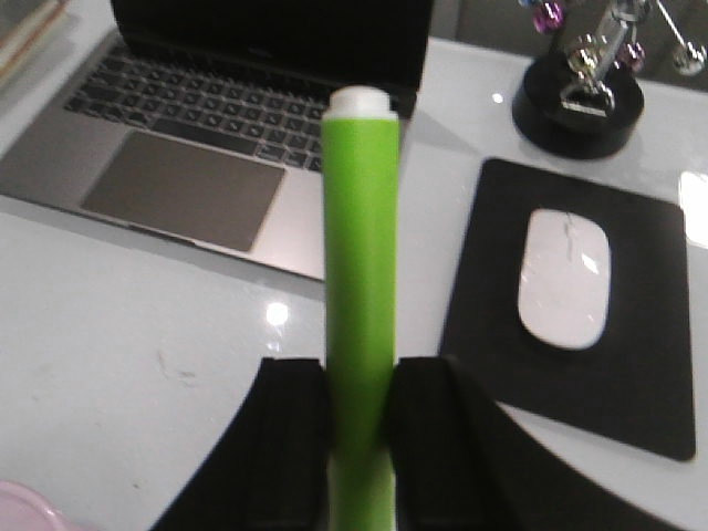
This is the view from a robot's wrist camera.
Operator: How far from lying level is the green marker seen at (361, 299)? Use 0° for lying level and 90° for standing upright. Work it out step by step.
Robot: Ends: lower (363, 530); upper (360, 86)
Axis, upper to lower (right, down, forward): (0.01, 0.97, 0.26)
Up: (0.05, -0.52, -0.85)
Result: 46 degrees
